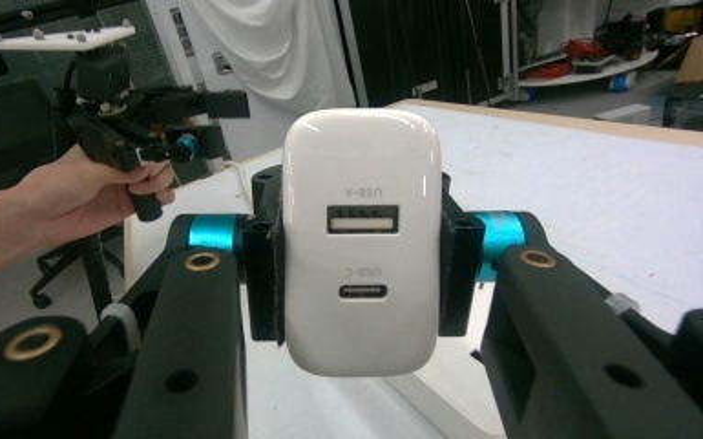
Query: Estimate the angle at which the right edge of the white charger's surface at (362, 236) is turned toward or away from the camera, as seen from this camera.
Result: away from the camera by 6 degrees
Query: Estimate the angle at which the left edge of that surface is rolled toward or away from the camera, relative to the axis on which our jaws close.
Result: away from the camera by 1 degree
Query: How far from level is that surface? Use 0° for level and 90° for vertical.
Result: 69 degrees
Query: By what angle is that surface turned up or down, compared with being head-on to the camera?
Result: down by 8 degrees
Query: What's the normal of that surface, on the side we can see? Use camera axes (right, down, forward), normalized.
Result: [0.07, 0.10, -0.99]
